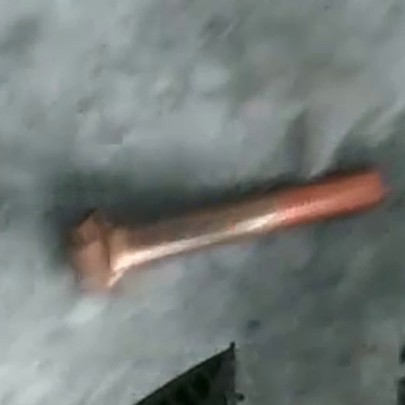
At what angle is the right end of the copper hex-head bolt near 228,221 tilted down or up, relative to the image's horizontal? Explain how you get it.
Ends: right 384,181; left 69,261
Result: Up by 14°

